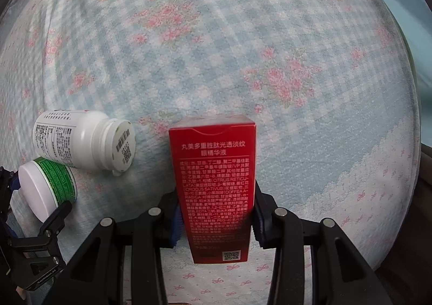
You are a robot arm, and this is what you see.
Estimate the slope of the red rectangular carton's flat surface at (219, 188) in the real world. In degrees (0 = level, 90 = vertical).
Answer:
4 degrees
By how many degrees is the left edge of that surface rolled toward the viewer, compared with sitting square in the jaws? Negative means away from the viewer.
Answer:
-1
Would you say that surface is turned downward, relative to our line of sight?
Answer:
yes
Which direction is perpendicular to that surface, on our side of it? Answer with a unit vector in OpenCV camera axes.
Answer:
[-0.01, 0.32, -0.95]
